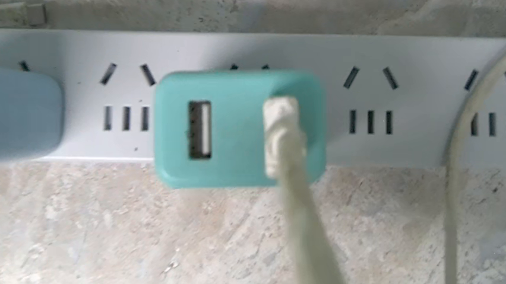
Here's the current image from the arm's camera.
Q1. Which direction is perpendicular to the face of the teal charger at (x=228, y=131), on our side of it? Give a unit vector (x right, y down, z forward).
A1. x=-0.02, y=0.05, z=-1.00

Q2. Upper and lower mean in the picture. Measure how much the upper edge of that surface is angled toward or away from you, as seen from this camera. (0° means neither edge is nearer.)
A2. toward me by 1°

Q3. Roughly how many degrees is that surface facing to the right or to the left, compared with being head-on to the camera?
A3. to the left by 5°

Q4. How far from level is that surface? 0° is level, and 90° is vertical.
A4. 1°

